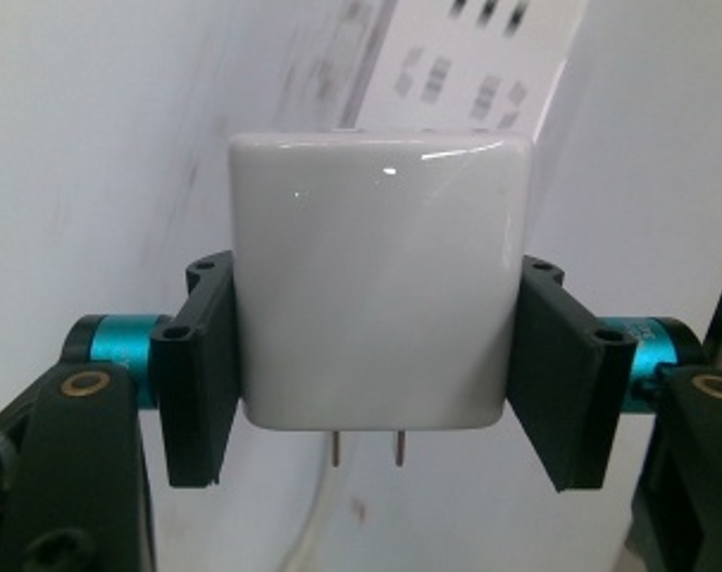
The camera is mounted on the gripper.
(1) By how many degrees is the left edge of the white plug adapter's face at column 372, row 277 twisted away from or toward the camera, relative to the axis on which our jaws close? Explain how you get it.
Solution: Normal (right, down, forward): x=0.05, y=0.27, z=-0.96
Line between the fingertips: x=1.00, y=0.01, z=0.08
Result: 1° away
